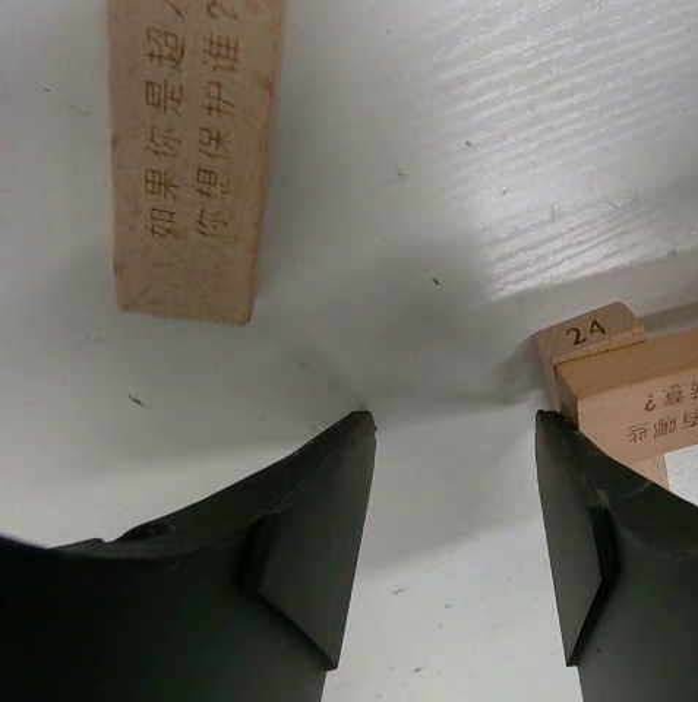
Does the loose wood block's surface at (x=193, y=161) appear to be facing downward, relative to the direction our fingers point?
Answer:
no
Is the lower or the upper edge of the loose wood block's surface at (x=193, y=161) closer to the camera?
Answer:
upper
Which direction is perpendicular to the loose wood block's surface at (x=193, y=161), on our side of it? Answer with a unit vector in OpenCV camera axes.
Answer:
x=0.02, y=0.51, z=-0.86
